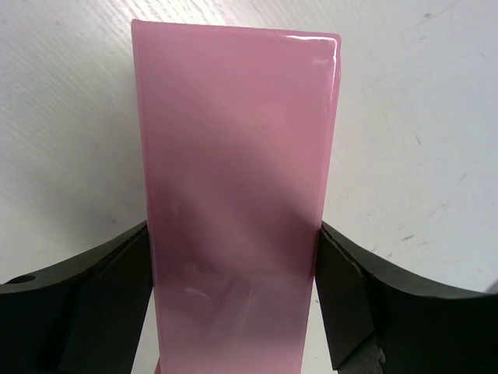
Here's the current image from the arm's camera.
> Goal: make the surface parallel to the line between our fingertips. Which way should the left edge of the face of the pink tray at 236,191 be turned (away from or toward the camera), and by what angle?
Turn it away from the camera by 3°
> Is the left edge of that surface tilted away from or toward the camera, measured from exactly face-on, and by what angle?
0°
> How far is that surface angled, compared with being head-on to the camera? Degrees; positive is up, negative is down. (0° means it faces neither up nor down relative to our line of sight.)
-19
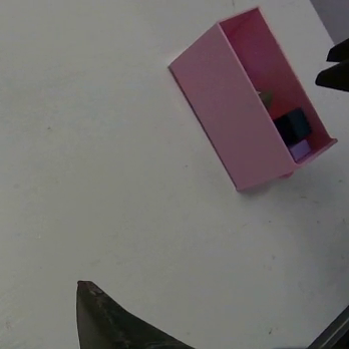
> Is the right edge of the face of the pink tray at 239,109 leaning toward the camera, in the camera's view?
Yes
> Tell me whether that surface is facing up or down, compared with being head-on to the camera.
Down
